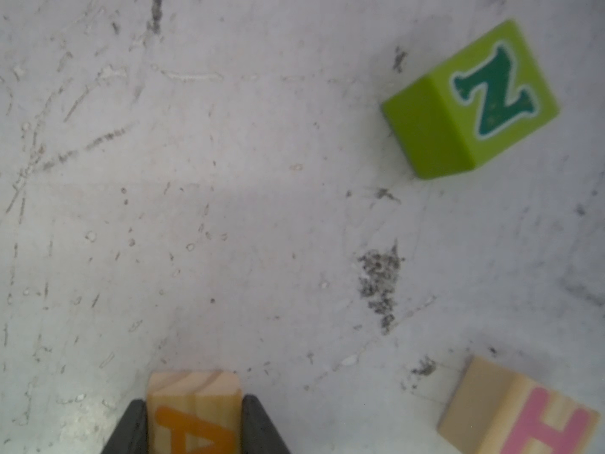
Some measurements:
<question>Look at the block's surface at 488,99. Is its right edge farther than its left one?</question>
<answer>yes</answer>
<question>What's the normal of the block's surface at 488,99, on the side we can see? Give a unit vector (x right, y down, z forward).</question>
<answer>x=0.33, y=-0.02, z=-0.94</answer>
